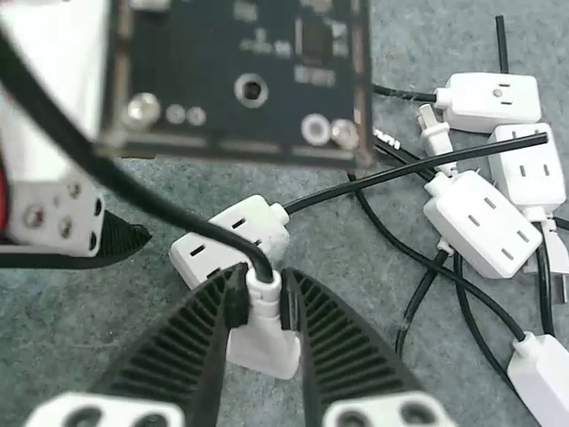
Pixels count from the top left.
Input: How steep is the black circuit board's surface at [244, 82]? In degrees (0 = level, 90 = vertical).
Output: 12 degrees
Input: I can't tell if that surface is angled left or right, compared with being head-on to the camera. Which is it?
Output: Right
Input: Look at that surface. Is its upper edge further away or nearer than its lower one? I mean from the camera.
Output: Further away
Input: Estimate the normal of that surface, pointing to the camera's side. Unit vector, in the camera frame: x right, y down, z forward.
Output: x=0.23, y=-0.09, z=-0.97
